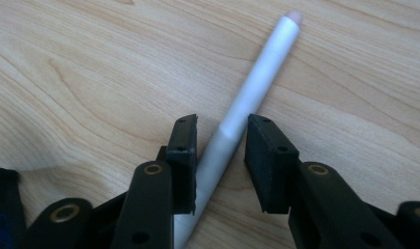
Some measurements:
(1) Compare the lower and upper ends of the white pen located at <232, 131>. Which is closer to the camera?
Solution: Lower.
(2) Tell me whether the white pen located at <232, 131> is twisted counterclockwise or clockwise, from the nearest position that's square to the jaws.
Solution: Clockwise.
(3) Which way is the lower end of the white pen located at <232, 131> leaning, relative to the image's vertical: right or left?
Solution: Left.
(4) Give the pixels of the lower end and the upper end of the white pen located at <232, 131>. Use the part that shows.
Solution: <174, 247> and <293, 10>
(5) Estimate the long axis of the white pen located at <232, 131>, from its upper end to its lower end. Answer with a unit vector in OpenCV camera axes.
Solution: (-0.46, 0.87, -0.16)
